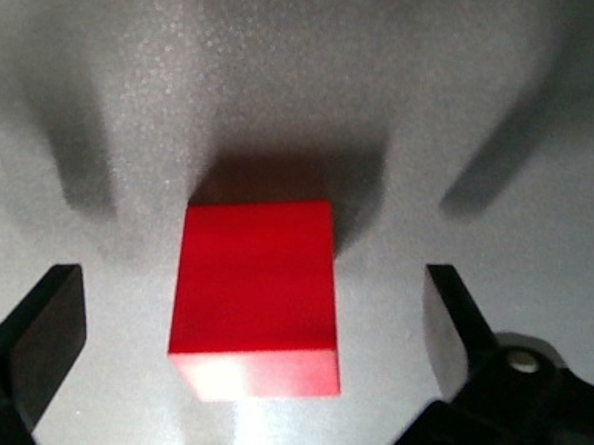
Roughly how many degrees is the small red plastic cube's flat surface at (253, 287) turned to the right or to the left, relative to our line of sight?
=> 6 degrees to the left.
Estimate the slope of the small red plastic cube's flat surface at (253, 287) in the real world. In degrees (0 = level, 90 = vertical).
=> 87 degrees.
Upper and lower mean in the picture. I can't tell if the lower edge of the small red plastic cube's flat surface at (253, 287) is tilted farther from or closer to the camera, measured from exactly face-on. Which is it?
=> Closer to the camera.
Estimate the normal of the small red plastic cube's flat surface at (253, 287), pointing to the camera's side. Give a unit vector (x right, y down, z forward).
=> (-0.03, -0.54, -0.84)
